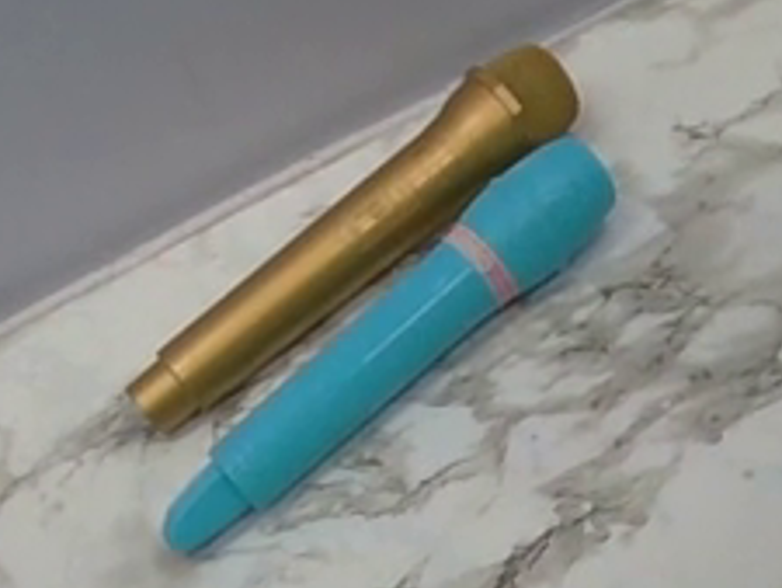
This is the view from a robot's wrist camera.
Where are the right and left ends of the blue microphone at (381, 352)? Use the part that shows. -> (598, 158) and (168, 544)
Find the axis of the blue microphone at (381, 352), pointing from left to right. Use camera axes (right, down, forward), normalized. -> [0.74, -0.65, 0.13]
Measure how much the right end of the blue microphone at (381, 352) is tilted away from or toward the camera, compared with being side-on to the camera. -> Away from the camera by 6 degrees.
